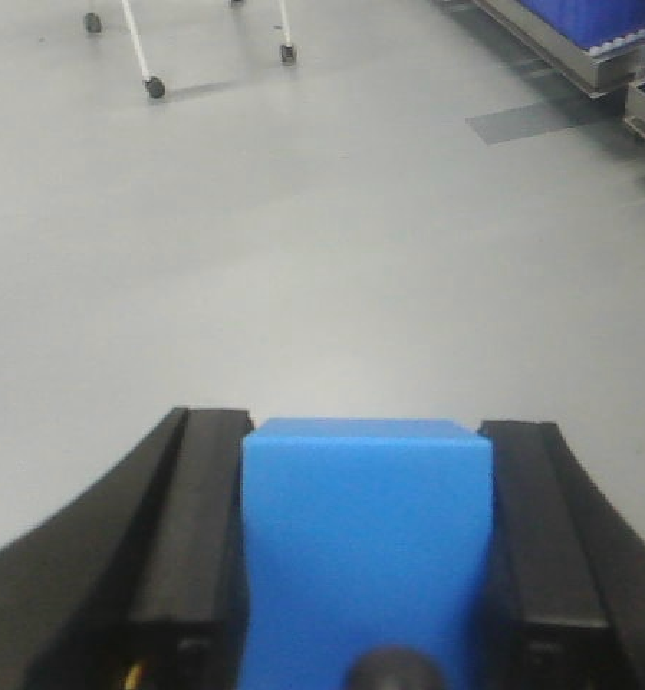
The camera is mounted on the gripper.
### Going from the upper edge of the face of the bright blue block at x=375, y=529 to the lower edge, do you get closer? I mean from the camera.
no

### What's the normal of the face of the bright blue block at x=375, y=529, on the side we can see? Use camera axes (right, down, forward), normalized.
x=-0.01, y=0.14, z=-0.99

